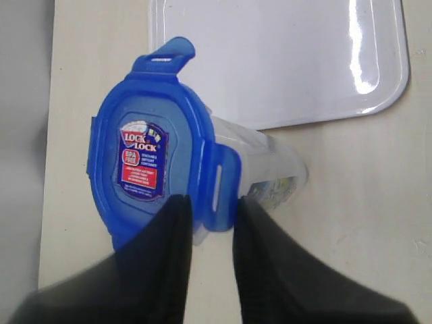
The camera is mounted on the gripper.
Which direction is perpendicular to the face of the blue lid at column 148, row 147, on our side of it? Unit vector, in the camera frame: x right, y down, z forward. [-0.60, 0.00, -0.80]
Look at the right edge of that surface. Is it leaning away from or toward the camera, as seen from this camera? toward
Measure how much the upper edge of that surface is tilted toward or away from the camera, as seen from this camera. 3 deg away
